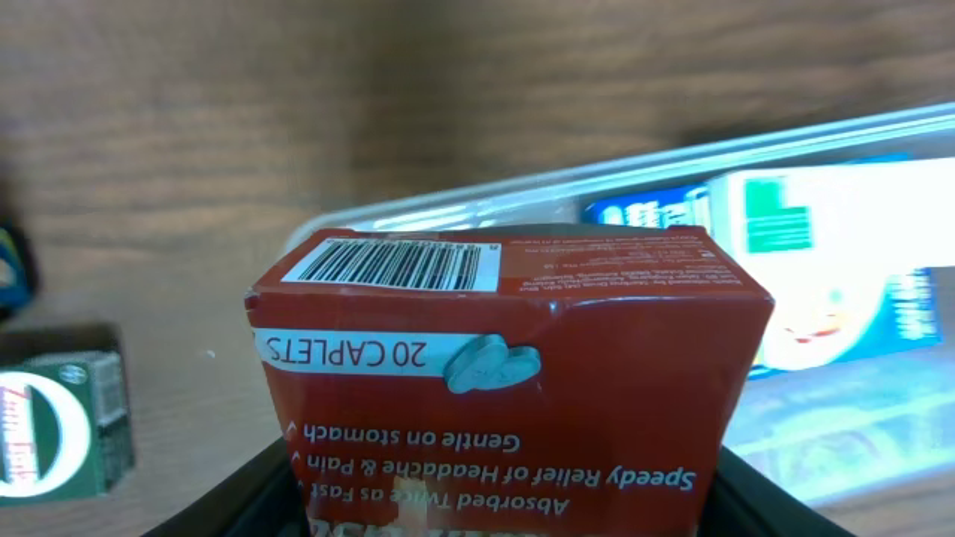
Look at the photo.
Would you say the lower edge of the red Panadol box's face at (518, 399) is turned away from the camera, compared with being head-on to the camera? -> Yes
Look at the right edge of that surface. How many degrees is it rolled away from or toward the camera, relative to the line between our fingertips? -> Toward the camera by 1°
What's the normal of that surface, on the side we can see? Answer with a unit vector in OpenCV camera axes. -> (-0.02, 0.33, -0.94)
